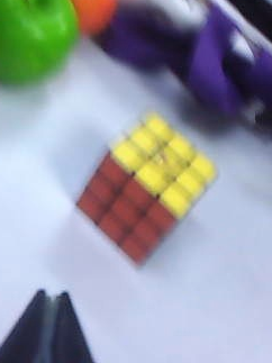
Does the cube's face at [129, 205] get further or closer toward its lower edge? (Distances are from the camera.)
Further.
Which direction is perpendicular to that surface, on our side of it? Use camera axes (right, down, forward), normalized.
x=-0.49, y=0.49, z=-0.72
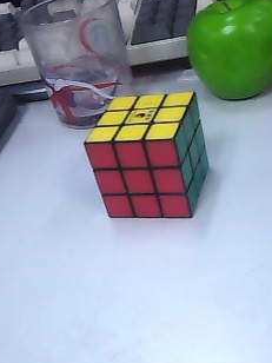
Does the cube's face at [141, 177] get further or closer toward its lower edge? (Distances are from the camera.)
Further.
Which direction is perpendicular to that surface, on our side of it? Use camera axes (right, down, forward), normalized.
x=-0.29, y=0.59, z=-0.76
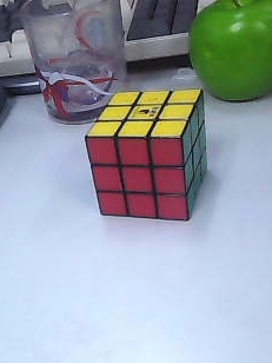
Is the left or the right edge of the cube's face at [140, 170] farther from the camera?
Left.
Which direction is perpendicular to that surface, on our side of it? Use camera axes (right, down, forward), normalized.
x=-0.28, y=0.56, z=-0.78
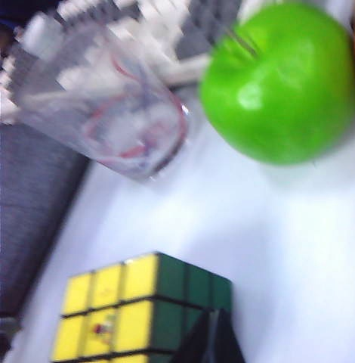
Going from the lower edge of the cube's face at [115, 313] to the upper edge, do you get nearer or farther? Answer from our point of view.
Farther.
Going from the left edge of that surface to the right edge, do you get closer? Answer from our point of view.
Yes.
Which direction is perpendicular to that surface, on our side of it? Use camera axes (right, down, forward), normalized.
x=-0.65, y=-0.43, z=-0.62
